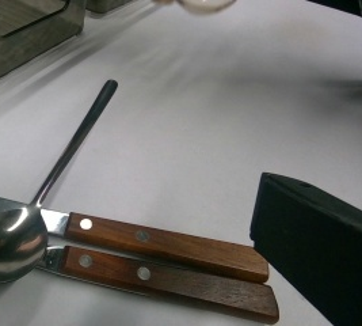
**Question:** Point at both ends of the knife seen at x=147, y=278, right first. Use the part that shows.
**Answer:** x=278, y=309 and x=40, y=253

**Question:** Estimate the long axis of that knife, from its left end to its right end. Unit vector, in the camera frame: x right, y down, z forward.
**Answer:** x=0.94, y=0.22, z=0.26

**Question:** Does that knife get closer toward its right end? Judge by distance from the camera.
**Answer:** Nope

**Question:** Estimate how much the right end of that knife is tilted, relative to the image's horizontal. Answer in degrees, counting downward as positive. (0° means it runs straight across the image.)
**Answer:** 13

